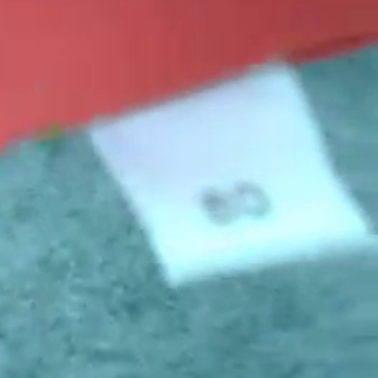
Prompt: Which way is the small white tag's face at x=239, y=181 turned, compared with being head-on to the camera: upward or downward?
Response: Down.

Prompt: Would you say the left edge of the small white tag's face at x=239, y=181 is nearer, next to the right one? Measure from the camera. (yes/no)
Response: Yes.

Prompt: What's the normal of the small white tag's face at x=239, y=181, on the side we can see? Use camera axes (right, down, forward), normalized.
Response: (0.36, 0.61, -0.71)

